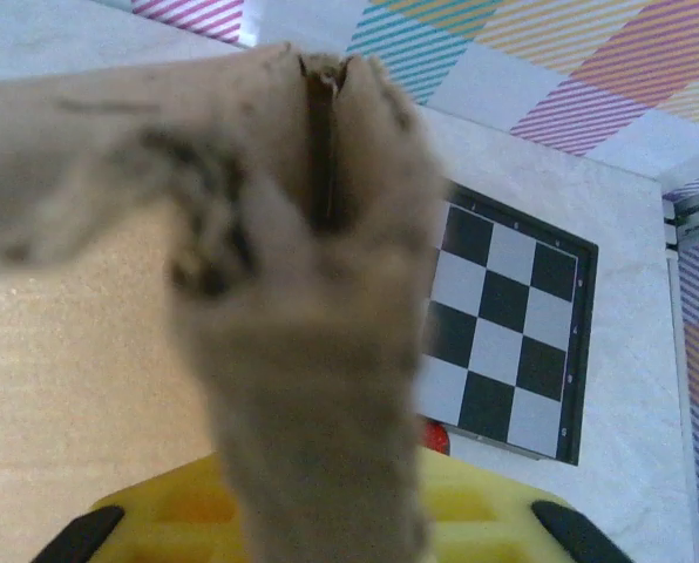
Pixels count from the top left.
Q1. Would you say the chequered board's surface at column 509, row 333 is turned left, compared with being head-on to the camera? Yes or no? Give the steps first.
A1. Normal (right, down, forward): (0.33, -0.25, -0.91)
Result: No.

